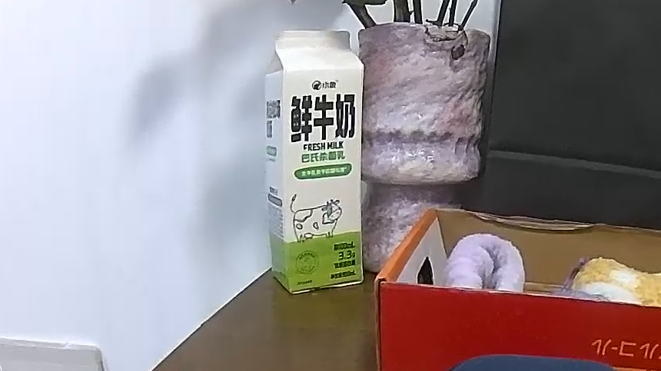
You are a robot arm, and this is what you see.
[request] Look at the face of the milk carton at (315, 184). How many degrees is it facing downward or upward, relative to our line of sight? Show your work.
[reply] Normal (right, down, forward): (0.30, 0.12, -0.95)
Result: downward by 7°
